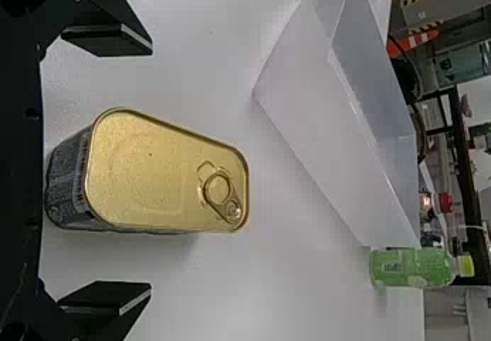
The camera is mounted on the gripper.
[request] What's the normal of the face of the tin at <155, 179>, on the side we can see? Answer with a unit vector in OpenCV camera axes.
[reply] (0.75, -0.18, -0.64)
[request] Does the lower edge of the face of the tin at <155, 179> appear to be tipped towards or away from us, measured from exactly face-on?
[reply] towards us
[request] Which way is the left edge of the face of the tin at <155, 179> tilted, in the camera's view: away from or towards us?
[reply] towards us
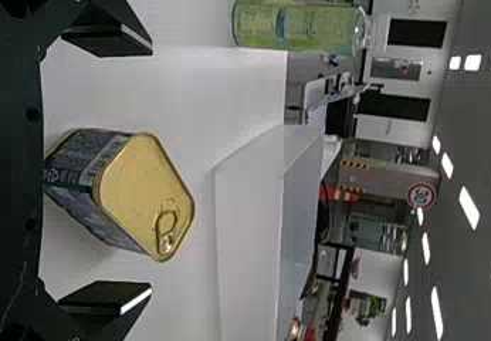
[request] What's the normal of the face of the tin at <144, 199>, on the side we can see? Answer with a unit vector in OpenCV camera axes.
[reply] (0.91, 0.16, -0.39)
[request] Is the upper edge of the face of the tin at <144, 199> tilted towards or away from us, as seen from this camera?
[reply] towards us
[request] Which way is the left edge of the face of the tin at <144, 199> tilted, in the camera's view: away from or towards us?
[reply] towards us
